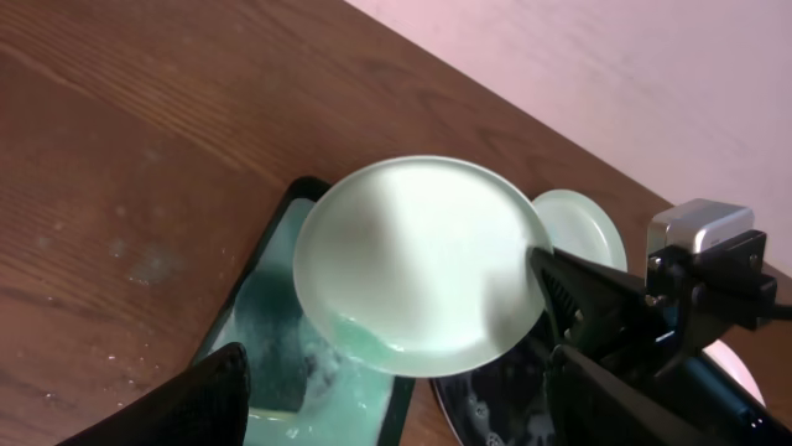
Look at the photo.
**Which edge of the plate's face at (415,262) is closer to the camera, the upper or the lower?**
upper

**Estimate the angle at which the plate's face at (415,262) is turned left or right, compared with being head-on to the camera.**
right by 4 degrees

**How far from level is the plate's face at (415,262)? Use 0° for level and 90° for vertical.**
48 degrees

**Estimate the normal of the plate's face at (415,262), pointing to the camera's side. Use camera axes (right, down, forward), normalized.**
(0.02, 0.30, -0.95)

